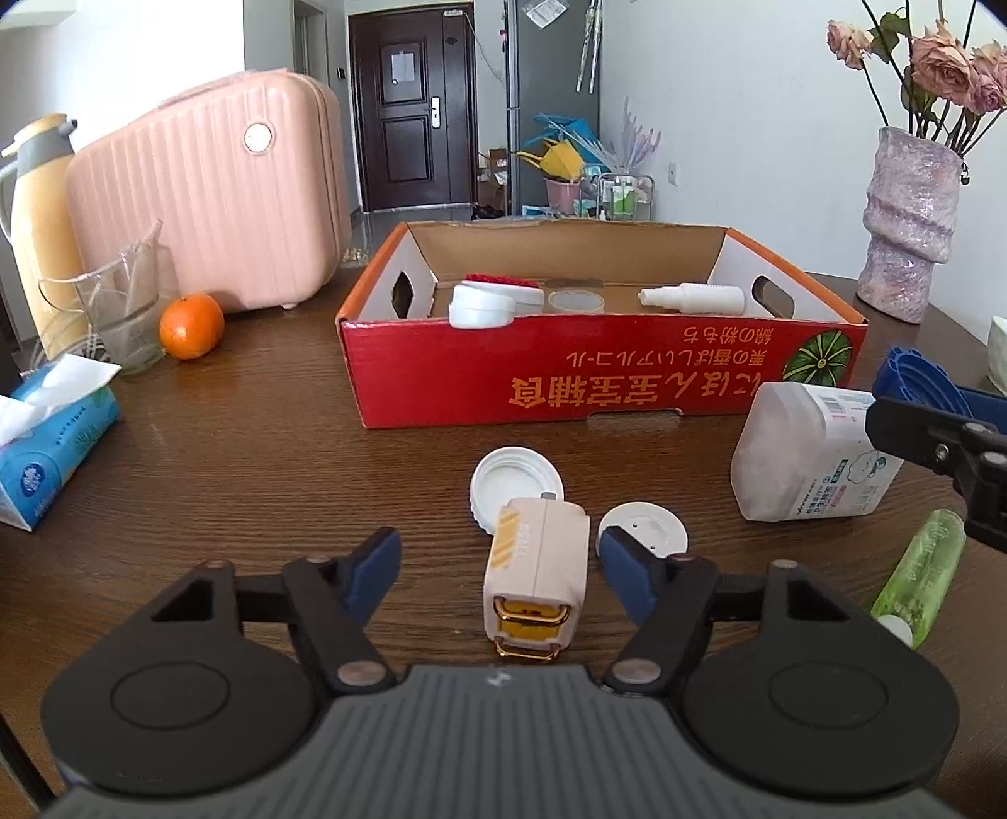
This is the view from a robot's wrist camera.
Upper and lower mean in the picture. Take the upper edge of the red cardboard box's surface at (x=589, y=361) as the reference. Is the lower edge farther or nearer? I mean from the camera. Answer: farther
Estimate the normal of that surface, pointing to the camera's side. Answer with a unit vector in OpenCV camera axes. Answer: x=0.05, y=0.64, z=-0.77
